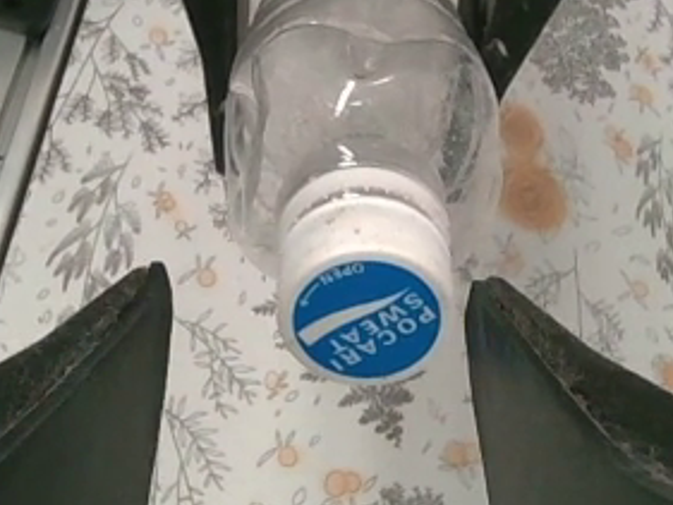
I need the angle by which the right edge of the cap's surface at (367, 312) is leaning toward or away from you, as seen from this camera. away by 3 degrees
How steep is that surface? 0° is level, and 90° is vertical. 61 degrees
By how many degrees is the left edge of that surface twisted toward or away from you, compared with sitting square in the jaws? toward by 1 degree
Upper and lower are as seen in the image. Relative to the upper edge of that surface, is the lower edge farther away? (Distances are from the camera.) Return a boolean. true
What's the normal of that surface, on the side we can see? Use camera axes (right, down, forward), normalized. (0.01, 0.57, -0.82)
